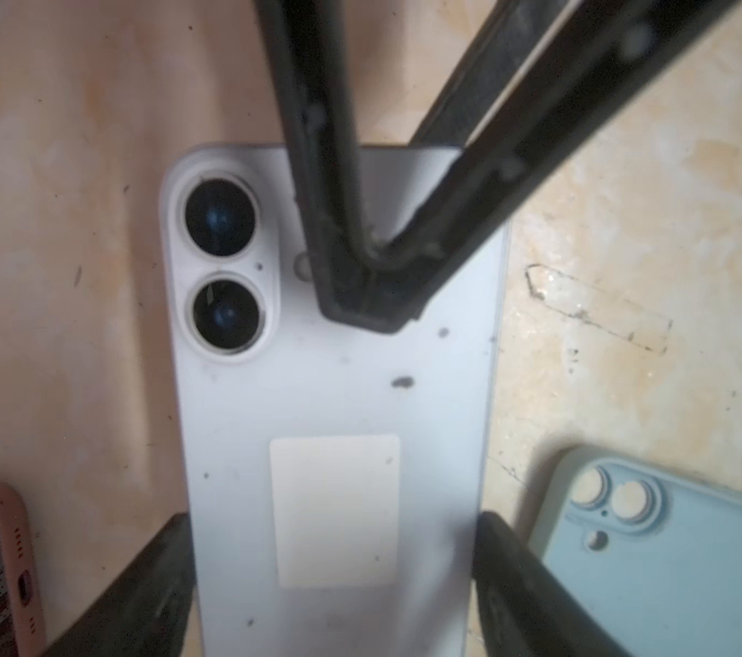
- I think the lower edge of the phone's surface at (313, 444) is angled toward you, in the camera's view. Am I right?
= no
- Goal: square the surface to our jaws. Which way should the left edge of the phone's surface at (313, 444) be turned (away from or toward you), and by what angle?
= 0°
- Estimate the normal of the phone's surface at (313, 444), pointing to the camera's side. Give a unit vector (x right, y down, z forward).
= [0.11, 0.25, -0.96]
